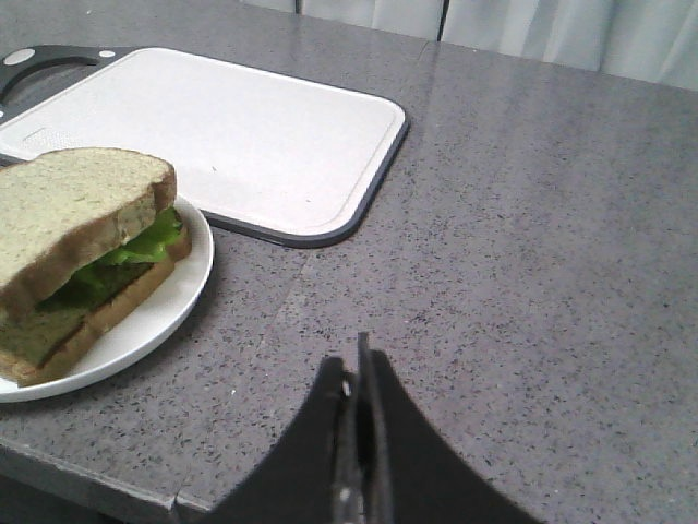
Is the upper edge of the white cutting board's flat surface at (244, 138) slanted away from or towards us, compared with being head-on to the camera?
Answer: Away
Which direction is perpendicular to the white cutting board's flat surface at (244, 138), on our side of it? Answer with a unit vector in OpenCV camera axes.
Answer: [0.08, -0.74, -0.67]
